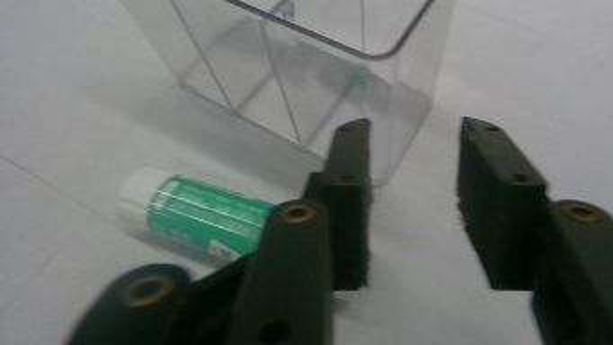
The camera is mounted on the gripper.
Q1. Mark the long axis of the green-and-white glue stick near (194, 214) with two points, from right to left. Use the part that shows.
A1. (260, 238) and (121, 188)

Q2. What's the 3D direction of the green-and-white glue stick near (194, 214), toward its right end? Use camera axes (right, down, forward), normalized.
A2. [0.91, 0.31, -0.29]

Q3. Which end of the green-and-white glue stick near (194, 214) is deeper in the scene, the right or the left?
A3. left

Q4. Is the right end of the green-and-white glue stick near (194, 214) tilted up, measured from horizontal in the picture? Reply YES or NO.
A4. NO

